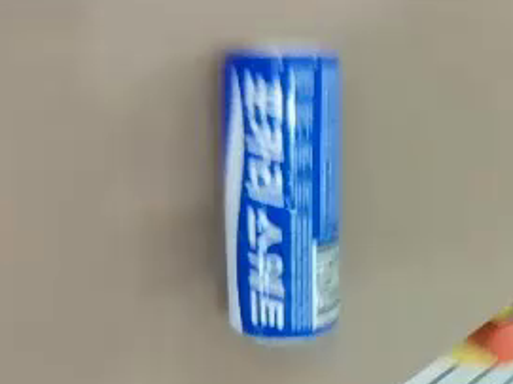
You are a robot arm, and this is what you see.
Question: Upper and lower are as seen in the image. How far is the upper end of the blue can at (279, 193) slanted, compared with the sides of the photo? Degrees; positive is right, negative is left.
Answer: -1

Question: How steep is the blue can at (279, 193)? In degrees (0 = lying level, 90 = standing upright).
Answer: 1°

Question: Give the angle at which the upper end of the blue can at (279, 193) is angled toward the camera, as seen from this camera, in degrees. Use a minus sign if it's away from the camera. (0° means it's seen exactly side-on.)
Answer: 10

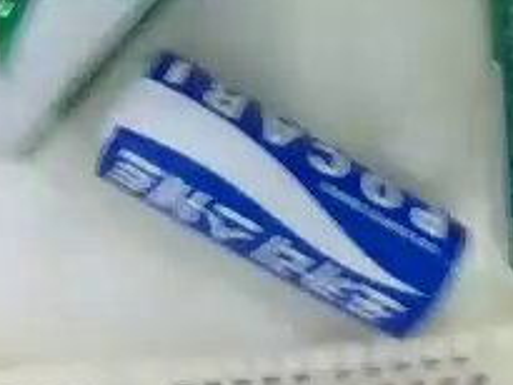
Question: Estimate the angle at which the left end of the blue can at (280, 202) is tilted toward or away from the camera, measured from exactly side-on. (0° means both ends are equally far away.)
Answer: Toward by 7°

